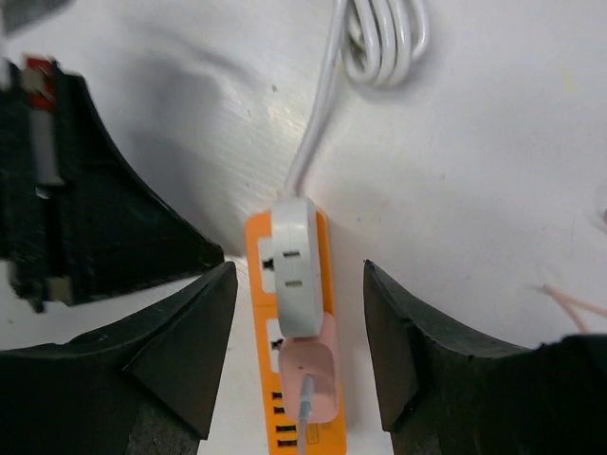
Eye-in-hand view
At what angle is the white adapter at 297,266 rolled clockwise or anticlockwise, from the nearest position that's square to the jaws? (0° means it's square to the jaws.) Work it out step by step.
Ends: upper 292,197; lower 301,337
Axis, lower to upper (right, down, forward): (-0.06, -0.98, -0.17)
Fingers: (0.02, -0.77, 0.64)
Result: Anticlockwise by 4°.
